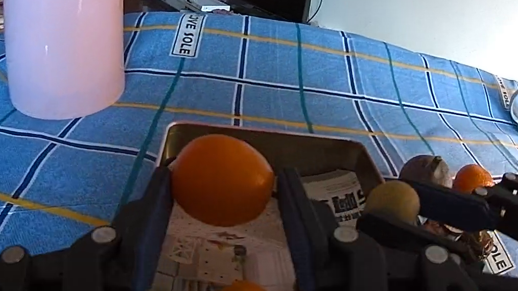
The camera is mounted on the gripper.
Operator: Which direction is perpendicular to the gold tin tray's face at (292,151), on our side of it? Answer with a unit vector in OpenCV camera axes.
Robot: x=0.02, y=0.55, z=-0.83
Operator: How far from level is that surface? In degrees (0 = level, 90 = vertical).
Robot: 87 deg.
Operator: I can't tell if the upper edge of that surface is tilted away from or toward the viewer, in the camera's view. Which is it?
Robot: Toward.
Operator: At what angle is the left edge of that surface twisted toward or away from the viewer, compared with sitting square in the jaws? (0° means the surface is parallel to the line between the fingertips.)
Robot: Away by 5 deg.
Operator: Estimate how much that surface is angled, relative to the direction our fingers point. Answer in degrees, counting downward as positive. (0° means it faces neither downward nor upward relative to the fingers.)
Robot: 9
